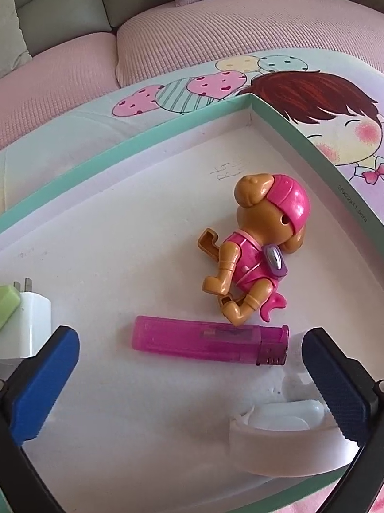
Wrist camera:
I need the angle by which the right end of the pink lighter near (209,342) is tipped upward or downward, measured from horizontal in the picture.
8° down
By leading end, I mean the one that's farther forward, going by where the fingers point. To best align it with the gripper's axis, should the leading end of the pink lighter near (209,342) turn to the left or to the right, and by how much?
turn it 73° right
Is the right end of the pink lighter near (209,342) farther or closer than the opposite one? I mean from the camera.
closer
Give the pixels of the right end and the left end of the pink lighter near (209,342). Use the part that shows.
(287,350) and (132,329)
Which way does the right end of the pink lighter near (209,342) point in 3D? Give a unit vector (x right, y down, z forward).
(0.96, 0.07, -0.27)
